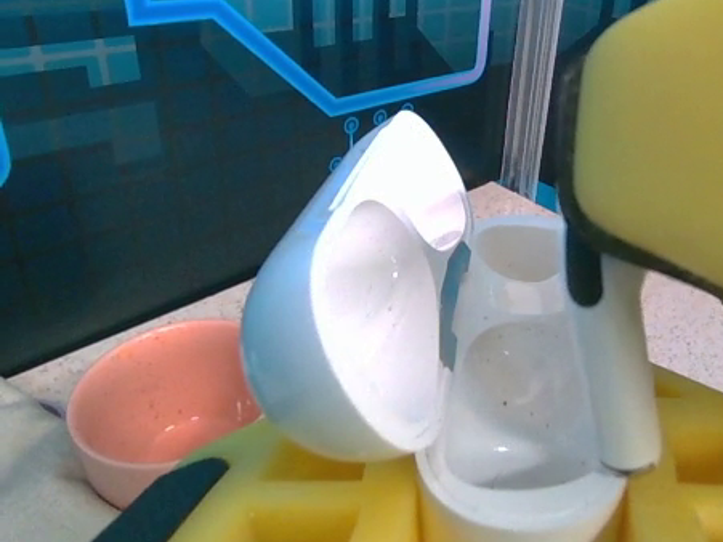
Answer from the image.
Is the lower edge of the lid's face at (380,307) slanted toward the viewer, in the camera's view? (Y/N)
Y
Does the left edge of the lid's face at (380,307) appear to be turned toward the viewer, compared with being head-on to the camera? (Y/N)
Y
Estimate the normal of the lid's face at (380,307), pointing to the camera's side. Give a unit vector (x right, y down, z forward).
[0.81, -0.40, -0.44]
